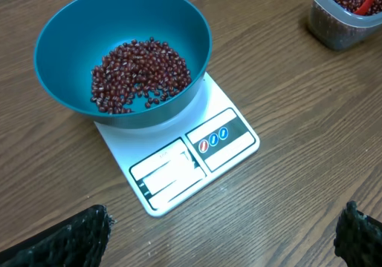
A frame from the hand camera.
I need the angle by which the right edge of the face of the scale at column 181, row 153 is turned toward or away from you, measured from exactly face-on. toward by 3°
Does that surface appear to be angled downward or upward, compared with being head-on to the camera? up
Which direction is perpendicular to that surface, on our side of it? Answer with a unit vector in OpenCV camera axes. [-0.02, -0.34, -0.94]
